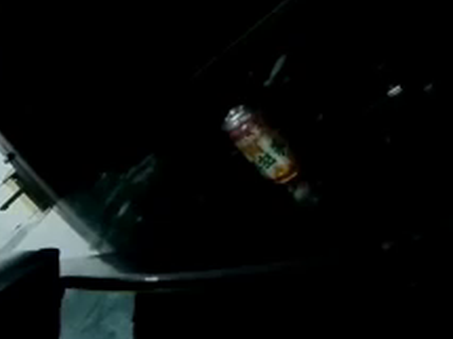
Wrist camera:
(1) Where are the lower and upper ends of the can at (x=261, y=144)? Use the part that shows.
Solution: (x=293, y=180) and (x=230, y=110)
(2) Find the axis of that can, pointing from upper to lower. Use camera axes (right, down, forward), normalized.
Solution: x=0.63, y=0.68, z=0.38
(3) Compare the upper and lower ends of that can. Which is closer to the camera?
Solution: Upper
